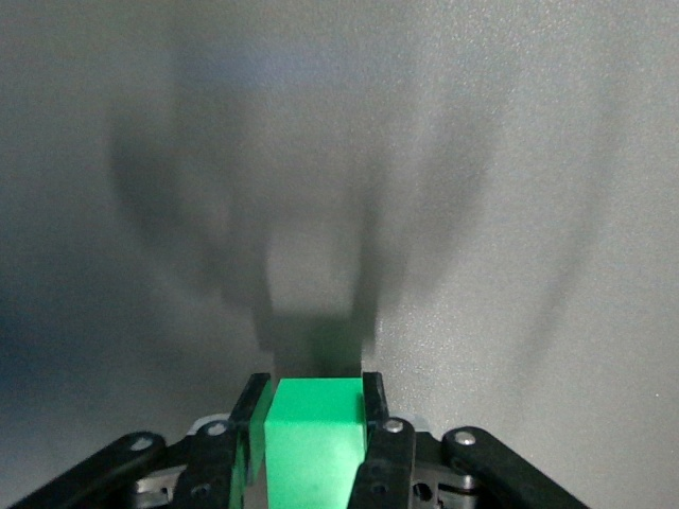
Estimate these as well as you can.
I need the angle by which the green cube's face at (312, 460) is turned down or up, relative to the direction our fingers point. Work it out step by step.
Normal (right, down, forward): [-0.06, 0.12, -0.99]
Fingers: [0.01, -0.08, 1.00]
Result: Down by 2°

